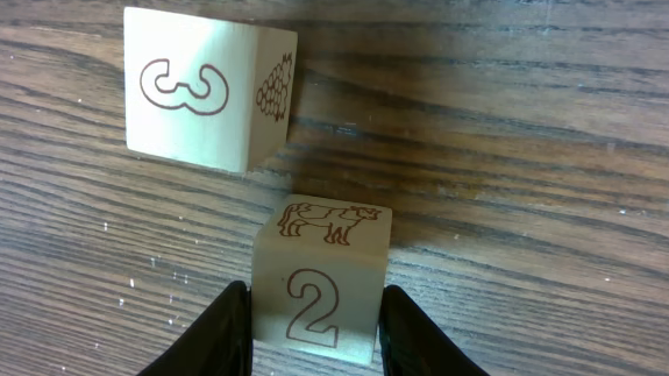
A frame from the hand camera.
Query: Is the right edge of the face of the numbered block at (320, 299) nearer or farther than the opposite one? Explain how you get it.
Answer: Normal (right, down, forward): [-0.13, 0.23, -0.97]
Result: Nearer
